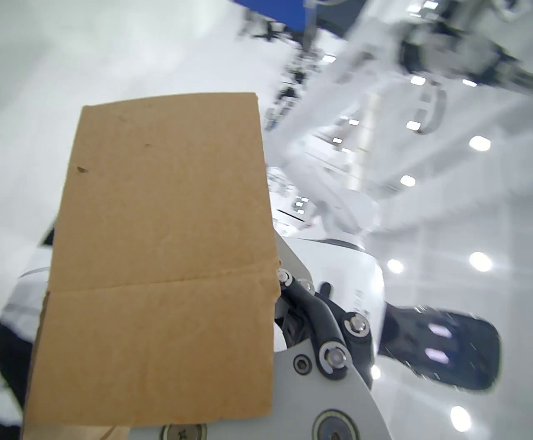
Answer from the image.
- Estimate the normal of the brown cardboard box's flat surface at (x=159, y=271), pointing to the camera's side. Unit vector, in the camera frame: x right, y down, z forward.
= (0.10, -0.38, -0.92)
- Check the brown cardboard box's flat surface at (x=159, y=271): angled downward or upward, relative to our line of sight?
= Upward.
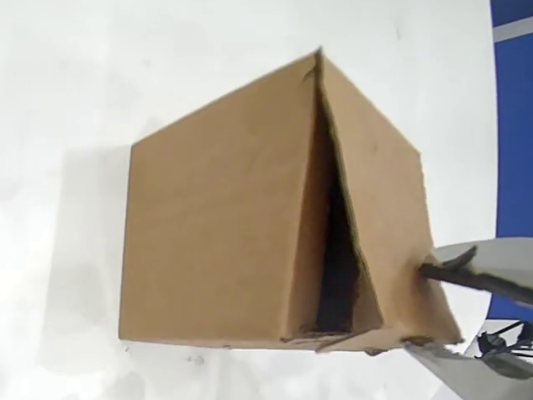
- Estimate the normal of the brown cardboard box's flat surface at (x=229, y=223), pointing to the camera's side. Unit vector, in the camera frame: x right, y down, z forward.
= (-0.58, -0.30, -0.76)
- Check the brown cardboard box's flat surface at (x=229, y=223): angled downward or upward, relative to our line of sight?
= Upward.
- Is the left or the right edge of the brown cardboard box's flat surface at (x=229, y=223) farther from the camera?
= The left edge.
